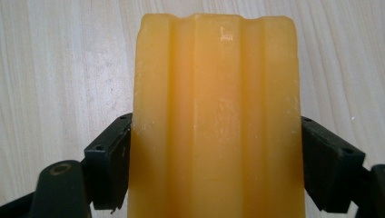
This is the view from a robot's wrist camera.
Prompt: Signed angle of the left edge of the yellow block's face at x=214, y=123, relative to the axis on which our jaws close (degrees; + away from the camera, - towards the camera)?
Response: 0

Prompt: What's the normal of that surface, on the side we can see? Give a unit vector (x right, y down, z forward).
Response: [0.01, -0.14, -0.99]

